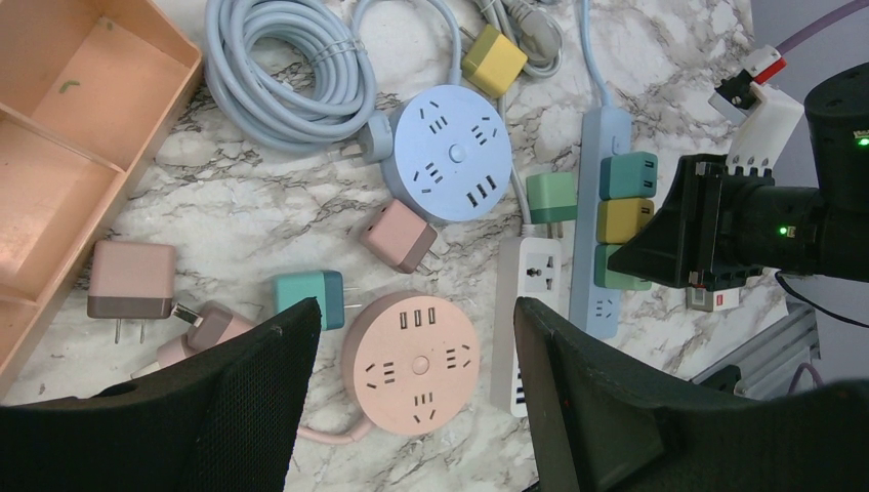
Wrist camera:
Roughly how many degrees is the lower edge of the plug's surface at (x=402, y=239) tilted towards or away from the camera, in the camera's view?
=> 0°.
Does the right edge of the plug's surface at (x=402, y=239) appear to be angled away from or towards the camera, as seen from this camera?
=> Away from the camera.
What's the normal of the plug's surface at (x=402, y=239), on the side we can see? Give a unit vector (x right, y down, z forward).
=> [0.43, 0.01, -0.90]
